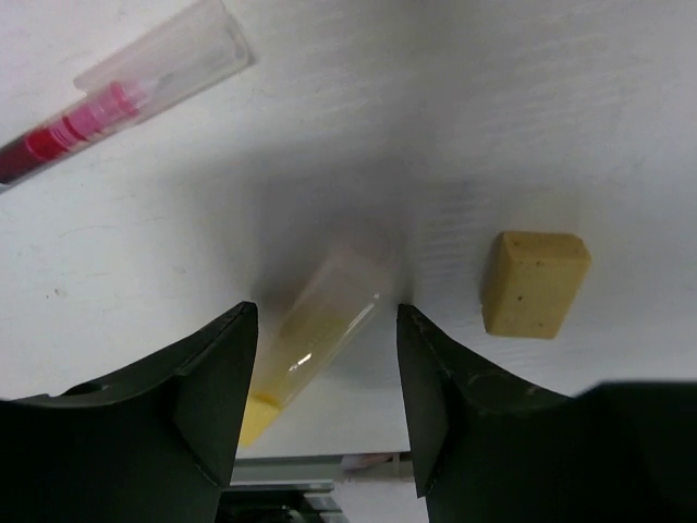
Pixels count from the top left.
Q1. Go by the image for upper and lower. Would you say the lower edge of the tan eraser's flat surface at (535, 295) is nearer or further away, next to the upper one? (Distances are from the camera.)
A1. Further away.

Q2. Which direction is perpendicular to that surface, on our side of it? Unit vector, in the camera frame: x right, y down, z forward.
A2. x=-0.07, y=0.62, z=-0.78

